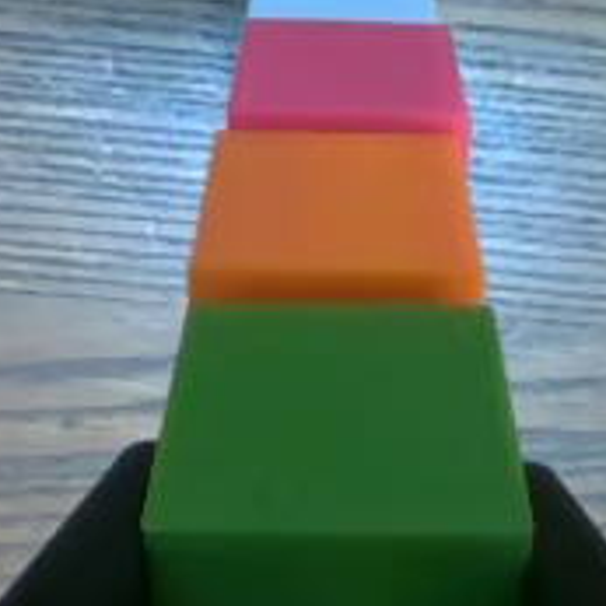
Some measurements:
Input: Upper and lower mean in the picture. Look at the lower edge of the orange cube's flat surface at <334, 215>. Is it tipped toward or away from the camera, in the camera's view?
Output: Toward.
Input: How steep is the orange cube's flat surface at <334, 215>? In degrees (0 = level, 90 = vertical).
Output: 84 degrees.
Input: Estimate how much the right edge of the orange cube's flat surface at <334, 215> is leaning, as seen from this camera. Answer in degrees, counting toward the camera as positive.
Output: -2
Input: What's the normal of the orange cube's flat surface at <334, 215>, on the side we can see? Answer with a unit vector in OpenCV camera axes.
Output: [0.00, -0.76, -0.65]
